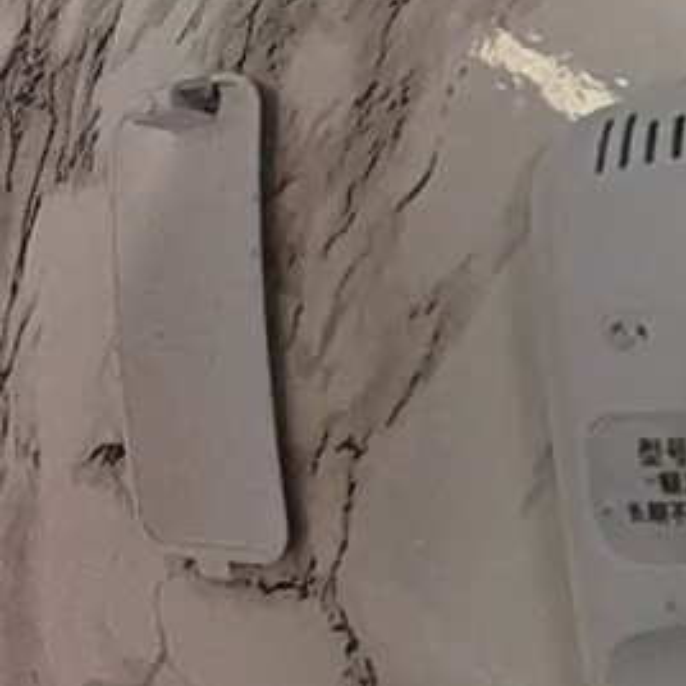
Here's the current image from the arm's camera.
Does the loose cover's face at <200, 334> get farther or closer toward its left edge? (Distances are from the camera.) farther
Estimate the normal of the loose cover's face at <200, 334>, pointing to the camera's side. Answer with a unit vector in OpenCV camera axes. [-0.55, 0.07, -0.83]
